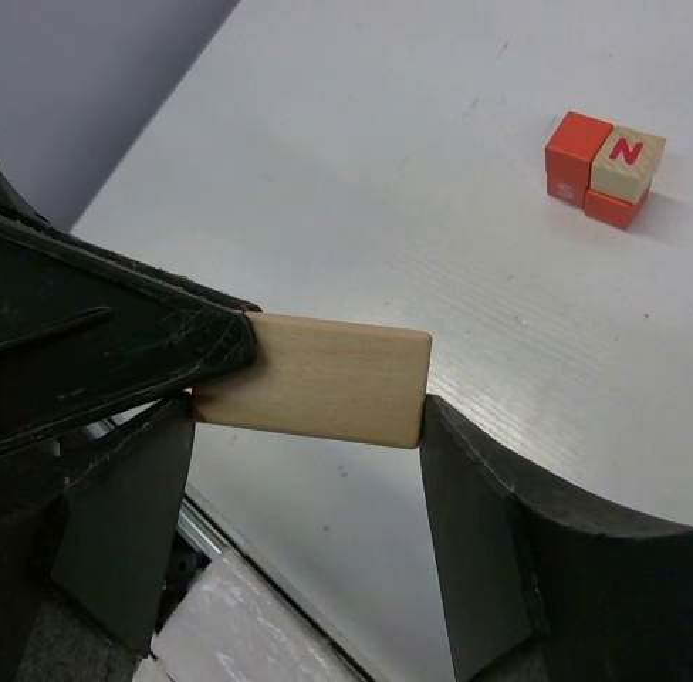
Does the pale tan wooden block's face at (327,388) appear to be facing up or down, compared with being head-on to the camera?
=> down
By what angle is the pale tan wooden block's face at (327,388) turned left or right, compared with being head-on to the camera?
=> left by 5 degrees
